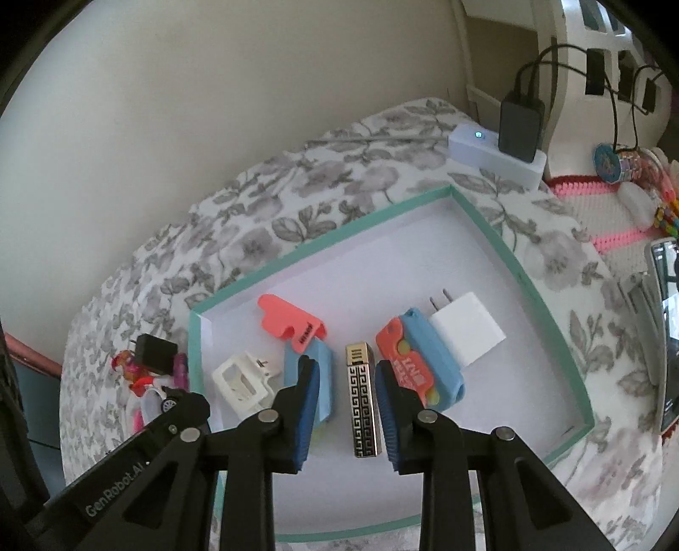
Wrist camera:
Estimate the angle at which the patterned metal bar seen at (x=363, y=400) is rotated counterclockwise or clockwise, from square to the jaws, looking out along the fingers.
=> 7° counterclockwise
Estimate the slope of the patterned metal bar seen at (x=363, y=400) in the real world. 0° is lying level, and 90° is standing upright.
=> 0°
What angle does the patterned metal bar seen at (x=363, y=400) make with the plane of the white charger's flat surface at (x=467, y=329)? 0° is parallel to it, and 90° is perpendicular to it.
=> 0°
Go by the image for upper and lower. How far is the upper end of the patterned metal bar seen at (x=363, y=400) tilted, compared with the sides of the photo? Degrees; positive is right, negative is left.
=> -6
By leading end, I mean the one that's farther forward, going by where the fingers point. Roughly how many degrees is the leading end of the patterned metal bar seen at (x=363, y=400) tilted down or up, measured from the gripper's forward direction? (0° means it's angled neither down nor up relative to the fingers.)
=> 47° up
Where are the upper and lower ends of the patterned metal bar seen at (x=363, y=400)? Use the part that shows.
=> (x=357, y=342) and (x=369, y=457)
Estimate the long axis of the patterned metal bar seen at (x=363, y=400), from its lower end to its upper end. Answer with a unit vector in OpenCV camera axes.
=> [-0.08, -0.84, 0.54]
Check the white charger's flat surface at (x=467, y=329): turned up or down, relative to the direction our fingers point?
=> Up
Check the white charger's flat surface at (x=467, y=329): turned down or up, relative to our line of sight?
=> Up
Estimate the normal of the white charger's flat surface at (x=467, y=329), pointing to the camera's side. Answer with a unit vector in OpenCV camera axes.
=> [-0.29, -0.50, -0.82]
